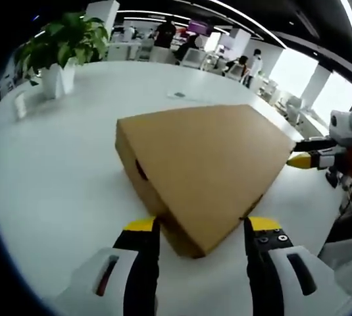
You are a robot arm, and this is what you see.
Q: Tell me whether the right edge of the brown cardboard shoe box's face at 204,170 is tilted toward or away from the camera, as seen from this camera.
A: away from the camera
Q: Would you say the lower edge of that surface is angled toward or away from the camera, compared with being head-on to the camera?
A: toward the camera
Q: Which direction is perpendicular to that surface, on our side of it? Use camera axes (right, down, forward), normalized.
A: x=0.20, y=-0.63, z=-0.75
